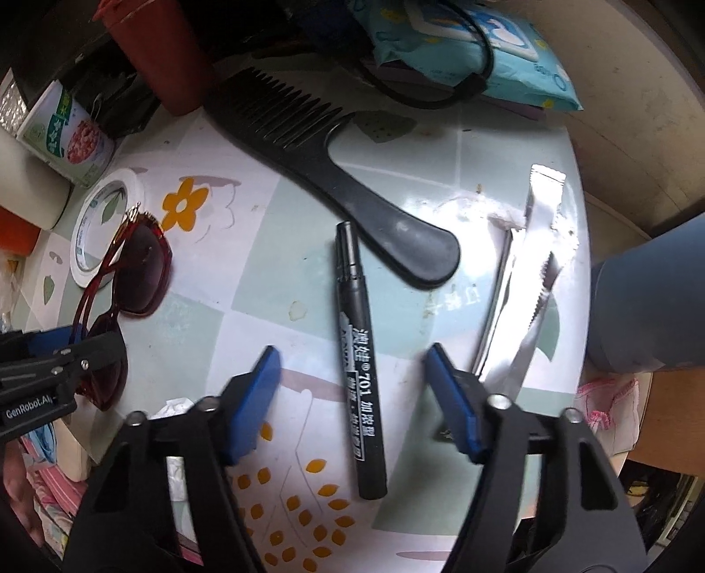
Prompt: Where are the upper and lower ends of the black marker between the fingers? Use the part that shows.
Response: (344,221) and (373,500)

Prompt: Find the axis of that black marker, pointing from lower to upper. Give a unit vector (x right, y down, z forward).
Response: (-0.10, -0.97, 0.20)

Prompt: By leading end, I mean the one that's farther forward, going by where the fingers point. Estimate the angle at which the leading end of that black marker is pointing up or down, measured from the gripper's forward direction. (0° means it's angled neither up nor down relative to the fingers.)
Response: Up by 63°.

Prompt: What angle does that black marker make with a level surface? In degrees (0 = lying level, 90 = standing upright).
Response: 1°.

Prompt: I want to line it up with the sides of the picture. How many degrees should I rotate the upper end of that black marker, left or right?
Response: Turn it right by 6°.

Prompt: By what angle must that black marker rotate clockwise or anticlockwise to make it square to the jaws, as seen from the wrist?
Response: Turn it clockwise by 7°.

